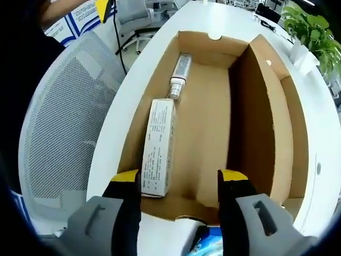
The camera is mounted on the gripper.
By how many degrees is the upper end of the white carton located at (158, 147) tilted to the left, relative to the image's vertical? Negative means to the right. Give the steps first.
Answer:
Ends: upper (166, 98); lower (153, 196)
Result: -7
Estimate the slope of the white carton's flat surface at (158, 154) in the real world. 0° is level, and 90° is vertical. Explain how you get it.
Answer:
Normal (right, down, forward): (-0.05, -0.33, -0.94)
Up: (-0.12, -0.35, -0.93)
Result: 4 degrees.
